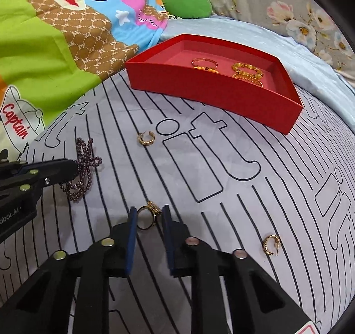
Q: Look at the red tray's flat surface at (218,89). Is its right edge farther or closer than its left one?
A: Closer.
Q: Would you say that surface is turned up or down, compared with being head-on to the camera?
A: Down.
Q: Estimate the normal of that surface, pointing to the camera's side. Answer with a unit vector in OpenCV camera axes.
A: x=-0.41, y=0.79, z=-0.45
